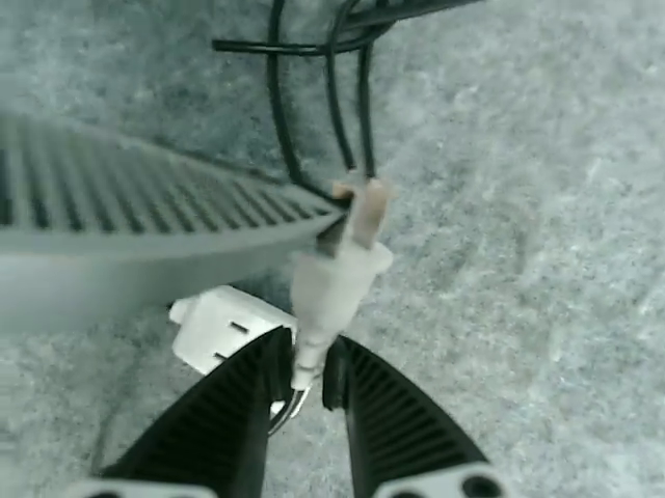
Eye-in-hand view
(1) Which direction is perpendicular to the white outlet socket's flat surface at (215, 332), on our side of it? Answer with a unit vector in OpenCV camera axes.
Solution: (-0.08, -0.02, -1.00)
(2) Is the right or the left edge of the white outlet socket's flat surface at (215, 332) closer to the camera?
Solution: The right edge.
